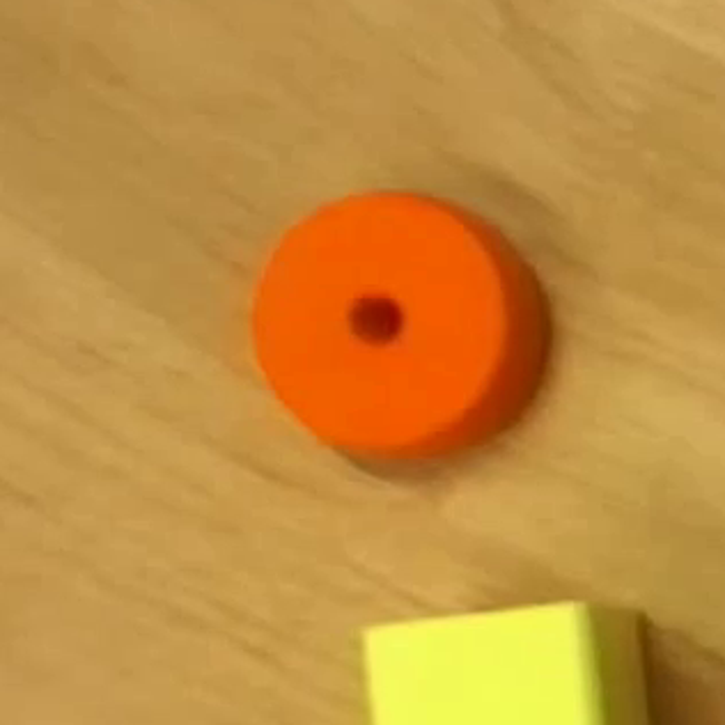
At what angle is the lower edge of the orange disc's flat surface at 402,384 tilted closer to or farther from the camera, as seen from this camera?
7 deg closer to the camera

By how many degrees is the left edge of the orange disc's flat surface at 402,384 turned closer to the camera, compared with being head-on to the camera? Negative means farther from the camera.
-31

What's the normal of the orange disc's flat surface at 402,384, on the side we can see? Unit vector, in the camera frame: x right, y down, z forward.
[-0.53, -0.12, -0.84]

